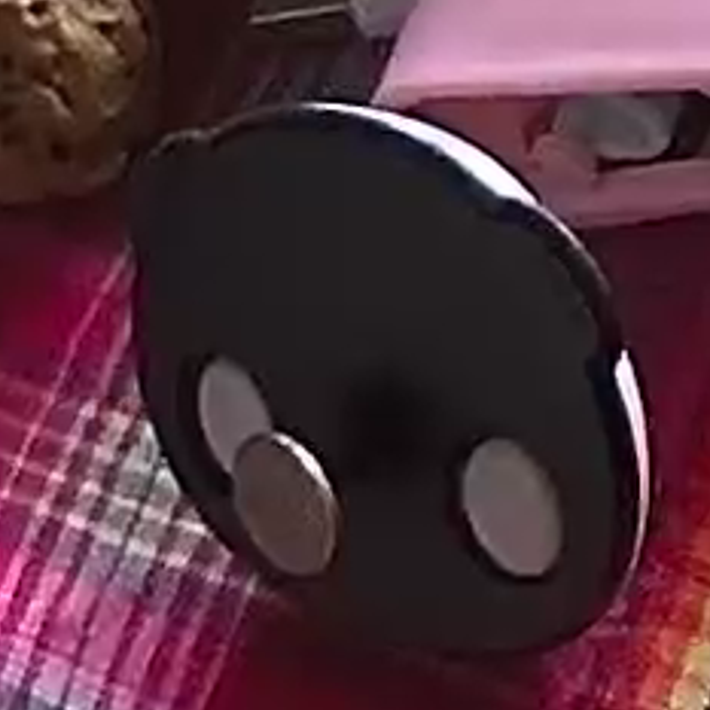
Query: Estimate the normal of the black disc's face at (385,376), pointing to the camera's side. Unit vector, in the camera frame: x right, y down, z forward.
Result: [-0.59, 0.33, -0.74]
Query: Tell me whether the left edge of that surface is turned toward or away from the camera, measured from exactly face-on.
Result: Away.
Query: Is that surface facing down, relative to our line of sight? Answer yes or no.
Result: Yes.
